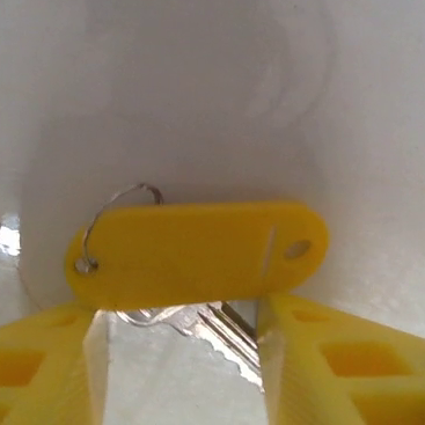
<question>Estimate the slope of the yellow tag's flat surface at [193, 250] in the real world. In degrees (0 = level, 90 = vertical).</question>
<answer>5°</answer>
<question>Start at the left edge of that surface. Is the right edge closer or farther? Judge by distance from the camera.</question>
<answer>farther</answer>
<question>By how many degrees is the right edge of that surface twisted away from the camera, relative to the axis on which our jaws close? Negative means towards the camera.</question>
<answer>7</answer>
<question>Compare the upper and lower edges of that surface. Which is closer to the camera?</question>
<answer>upper</answer>
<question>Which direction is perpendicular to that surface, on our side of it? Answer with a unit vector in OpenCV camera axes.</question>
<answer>[0.18, 0.40, -0.90]</answer>
